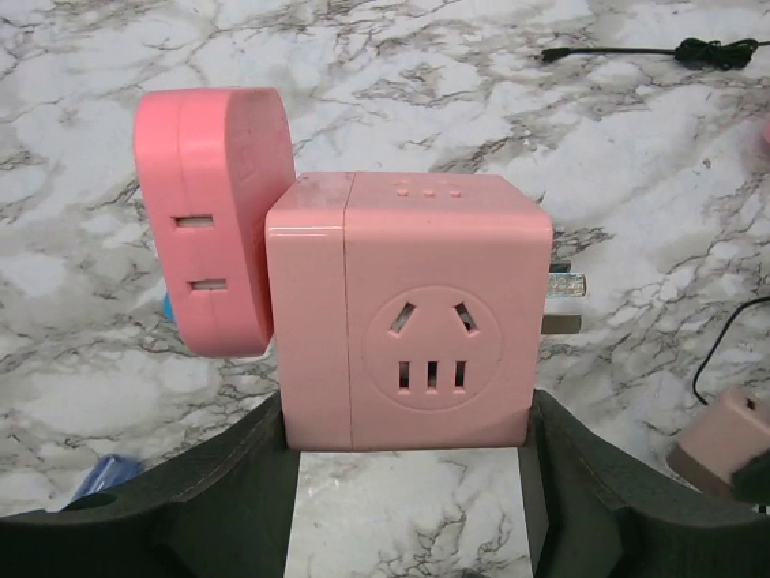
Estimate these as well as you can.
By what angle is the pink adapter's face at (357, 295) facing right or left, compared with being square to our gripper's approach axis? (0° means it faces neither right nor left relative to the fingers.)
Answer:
7° right
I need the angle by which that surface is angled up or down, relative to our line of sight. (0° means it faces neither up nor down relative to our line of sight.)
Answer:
21° down
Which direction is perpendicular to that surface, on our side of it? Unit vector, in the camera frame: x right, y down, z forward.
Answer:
x=0.01, y=0.35, z=-0.94
